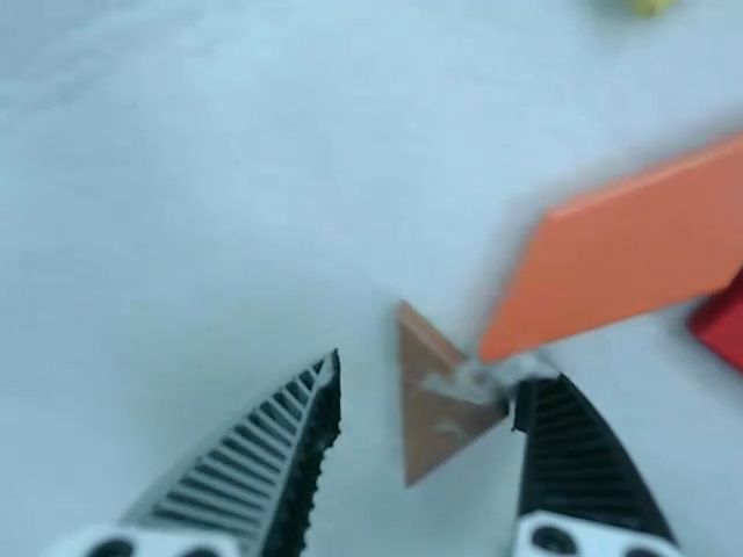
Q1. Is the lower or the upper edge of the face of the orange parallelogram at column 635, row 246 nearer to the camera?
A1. Upper

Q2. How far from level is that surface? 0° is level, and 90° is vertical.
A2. 4 degrees

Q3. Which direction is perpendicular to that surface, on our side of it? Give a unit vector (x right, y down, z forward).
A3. (-0.25, 0.28, -0.93)

